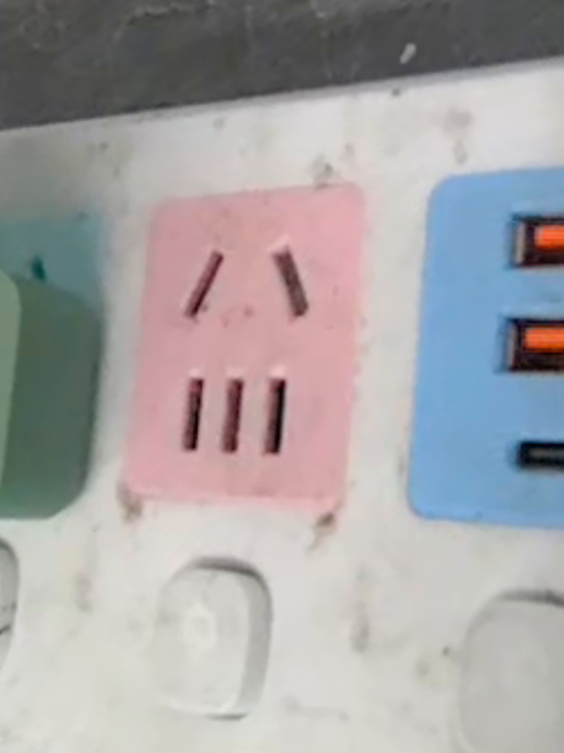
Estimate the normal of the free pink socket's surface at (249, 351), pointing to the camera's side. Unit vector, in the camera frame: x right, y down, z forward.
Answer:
[-0.65, -0.14, -0.75]
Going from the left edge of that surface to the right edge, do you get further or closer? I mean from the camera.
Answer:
Closer.
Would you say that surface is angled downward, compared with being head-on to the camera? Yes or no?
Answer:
No.
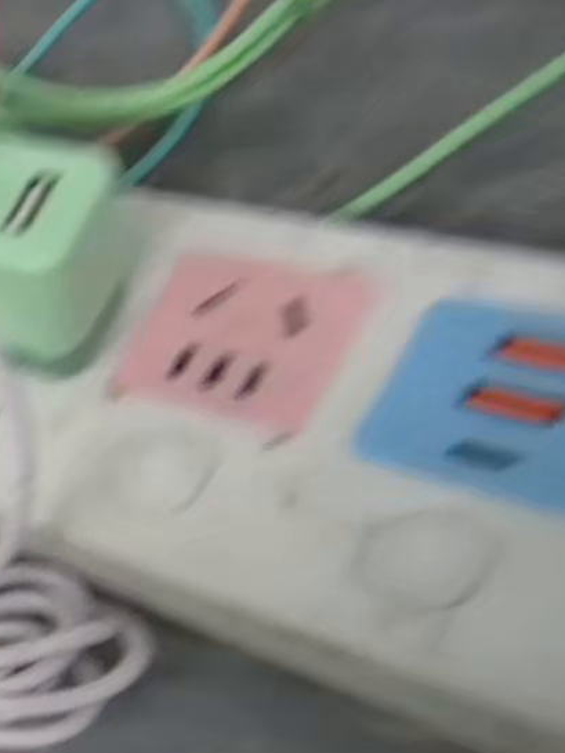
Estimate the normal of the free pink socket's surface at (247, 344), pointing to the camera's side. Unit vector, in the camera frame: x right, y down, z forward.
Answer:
[0.05, -0.45, -0.89]
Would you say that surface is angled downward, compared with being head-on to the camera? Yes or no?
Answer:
No.
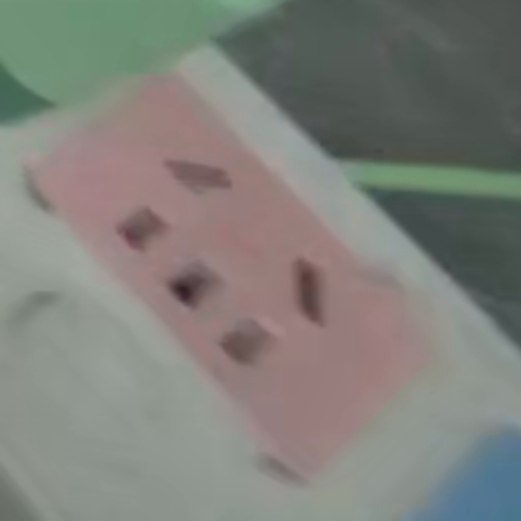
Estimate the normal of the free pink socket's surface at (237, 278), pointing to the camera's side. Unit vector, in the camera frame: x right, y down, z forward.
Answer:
[0.65, -0.34, -0.68]
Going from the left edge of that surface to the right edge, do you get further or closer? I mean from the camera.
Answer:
Further.
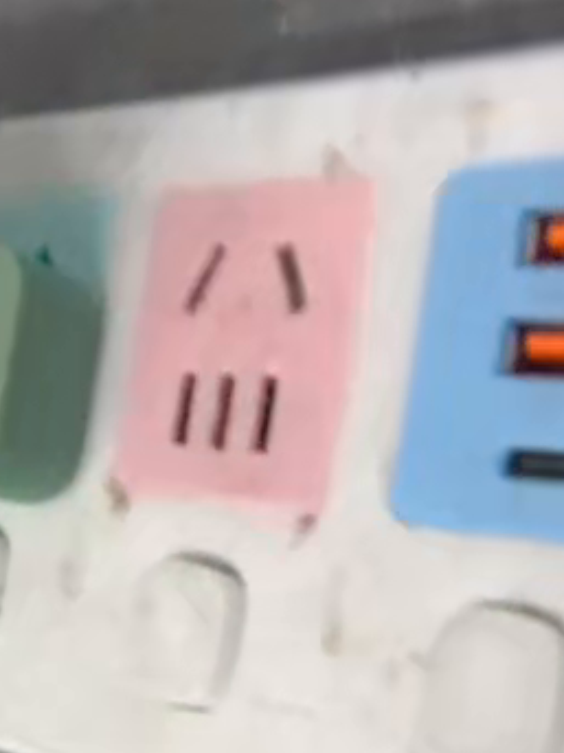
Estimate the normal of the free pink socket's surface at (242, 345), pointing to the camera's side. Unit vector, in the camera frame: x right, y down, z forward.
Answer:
[-0.65, -0.22, -0.72]
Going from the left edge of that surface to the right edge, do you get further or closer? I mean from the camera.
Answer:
Closer.
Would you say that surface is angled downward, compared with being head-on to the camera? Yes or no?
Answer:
No.
